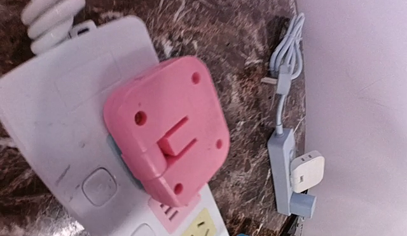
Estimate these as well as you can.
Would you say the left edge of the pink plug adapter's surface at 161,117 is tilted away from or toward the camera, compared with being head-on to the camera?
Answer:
Toward the camera
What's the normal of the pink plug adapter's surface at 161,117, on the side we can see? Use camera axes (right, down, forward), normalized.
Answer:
(0.75, 0.07, -0.66)
